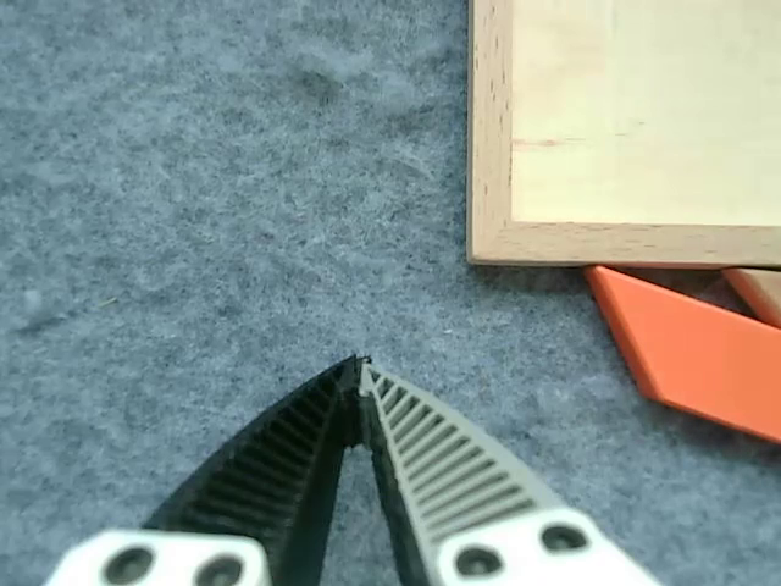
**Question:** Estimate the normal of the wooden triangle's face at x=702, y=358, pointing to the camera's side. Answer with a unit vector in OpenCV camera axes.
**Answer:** x=-0.03, y=-0.05, z=-1.00

